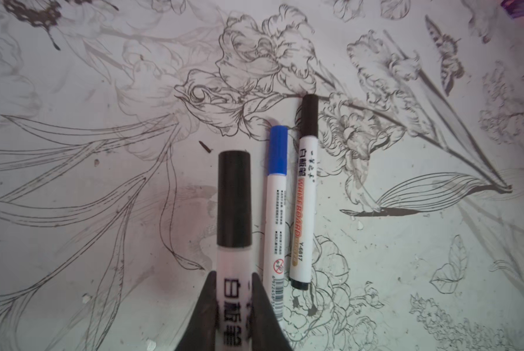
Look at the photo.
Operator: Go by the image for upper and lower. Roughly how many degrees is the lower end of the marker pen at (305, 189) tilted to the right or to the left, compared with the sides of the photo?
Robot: left by 3°
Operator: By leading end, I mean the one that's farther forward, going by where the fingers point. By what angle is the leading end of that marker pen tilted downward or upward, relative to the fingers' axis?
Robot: up by 52°
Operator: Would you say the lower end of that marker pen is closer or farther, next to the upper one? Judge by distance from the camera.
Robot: closer
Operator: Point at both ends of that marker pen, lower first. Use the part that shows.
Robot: (299, 289) and (310, 94)
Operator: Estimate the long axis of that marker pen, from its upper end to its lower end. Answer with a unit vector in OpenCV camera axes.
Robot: (-0.10, 0.98, -0.19)
